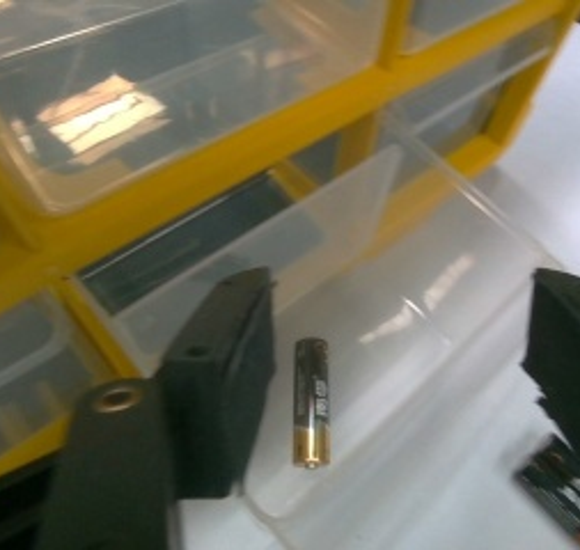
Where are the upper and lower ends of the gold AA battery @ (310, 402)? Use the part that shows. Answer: (310, 340) and (311, 468)
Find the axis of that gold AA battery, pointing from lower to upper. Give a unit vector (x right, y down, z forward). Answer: (0.02, -0.88, 0.47)
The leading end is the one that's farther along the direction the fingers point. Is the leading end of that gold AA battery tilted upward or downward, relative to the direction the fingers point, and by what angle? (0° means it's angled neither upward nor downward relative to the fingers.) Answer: 44° upward
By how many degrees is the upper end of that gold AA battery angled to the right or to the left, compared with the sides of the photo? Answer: 0°
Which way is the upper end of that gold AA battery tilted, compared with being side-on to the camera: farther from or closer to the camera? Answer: farther from the camera
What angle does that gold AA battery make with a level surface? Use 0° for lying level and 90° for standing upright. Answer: 2°
